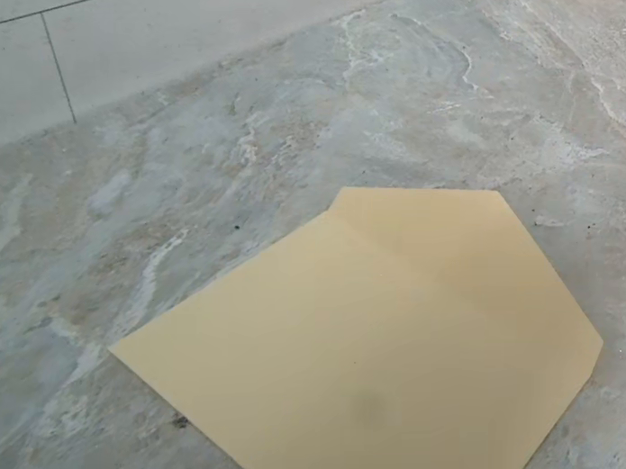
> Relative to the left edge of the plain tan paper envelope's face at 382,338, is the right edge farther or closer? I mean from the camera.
closer
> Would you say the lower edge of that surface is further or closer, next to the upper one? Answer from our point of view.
closer
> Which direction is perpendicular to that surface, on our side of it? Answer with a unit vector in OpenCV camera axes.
[-0.17, -0.74, -0.65]
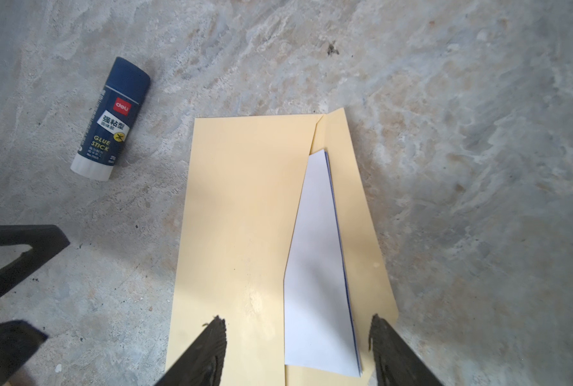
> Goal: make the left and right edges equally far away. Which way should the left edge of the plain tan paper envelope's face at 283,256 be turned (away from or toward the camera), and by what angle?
turn it toward the camera by 19 degrees
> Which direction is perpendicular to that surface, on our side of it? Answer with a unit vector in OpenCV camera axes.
[-0.31, -0.15, -0.94]
